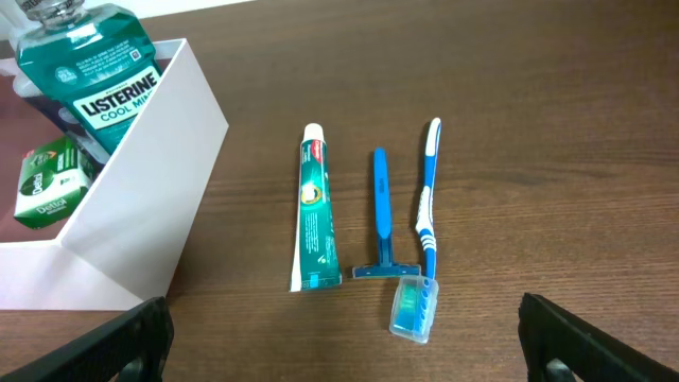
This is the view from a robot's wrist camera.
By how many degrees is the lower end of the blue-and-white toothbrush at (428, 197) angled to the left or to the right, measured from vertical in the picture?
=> Left by 3°
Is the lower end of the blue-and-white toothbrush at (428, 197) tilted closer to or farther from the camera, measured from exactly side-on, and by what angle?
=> Closer by 39°
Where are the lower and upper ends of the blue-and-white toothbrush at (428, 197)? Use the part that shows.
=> (424, 277) and (432, 118)
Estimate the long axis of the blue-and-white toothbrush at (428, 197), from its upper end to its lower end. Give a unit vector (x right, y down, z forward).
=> [-0.19, 0.79, -0.58]
